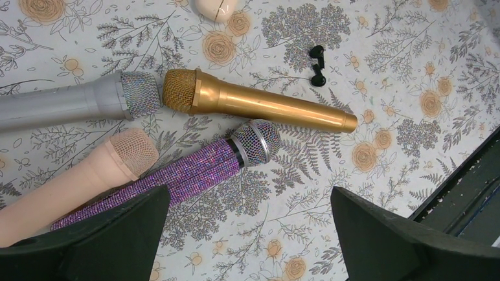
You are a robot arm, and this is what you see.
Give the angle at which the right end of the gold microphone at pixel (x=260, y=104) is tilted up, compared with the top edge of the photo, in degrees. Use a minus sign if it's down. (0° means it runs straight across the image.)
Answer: -11
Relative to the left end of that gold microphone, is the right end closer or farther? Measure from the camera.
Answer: farther
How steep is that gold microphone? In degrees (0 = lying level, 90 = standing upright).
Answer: 6 degrees
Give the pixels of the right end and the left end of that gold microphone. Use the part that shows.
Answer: (x=357, y=124) and (x=163, y=85)
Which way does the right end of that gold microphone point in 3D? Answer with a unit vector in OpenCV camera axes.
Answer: x=0.92, y=0.13, z=0.36
